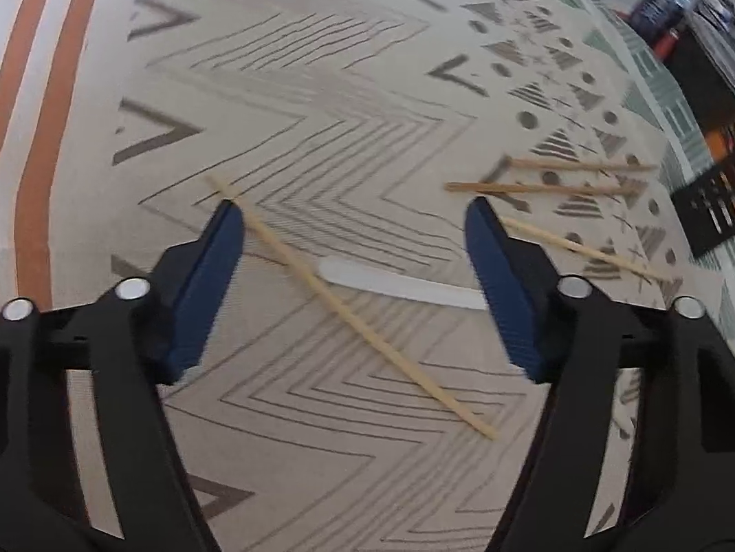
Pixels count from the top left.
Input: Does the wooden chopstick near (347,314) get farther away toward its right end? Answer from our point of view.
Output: yes
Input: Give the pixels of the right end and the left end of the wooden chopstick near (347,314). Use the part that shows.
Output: (497,436) and (211,171)
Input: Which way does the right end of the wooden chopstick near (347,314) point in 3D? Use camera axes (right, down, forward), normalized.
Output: [0.70, 0.70, 0.14]
